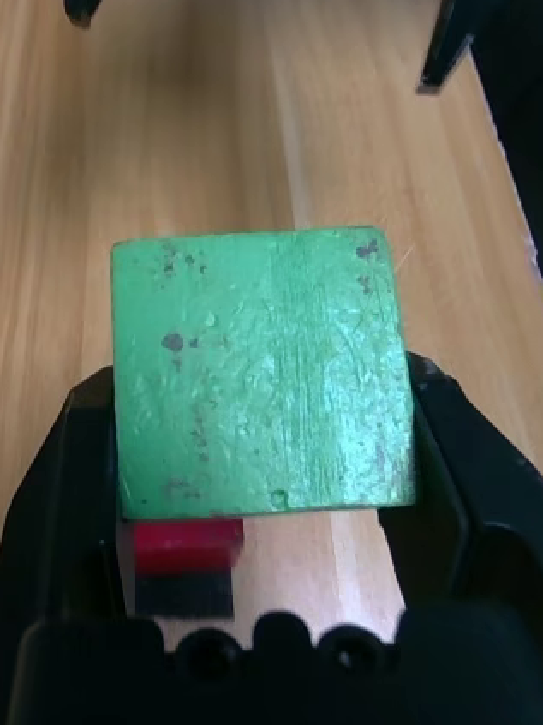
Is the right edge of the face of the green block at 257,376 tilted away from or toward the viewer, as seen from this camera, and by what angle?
6 degrees away
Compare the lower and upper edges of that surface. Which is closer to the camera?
Lower
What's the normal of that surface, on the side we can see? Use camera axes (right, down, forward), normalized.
(0.12, -0.25, -0.96)
